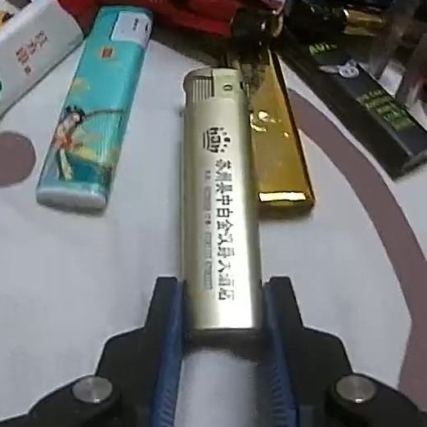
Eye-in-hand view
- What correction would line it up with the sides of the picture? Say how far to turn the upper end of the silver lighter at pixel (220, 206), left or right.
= turn it 3 degrees right
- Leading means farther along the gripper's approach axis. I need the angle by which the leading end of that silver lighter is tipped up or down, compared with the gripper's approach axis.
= 41 degrees up
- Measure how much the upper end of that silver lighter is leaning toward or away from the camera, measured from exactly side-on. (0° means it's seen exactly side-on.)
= 32 degrees away
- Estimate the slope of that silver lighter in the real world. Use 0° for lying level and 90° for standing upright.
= 1 degree
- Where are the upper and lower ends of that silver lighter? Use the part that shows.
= (213, 67) and (227, 344)
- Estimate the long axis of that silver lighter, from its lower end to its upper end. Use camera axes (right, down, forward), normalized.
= [-0.04, -0.88, 0.48]
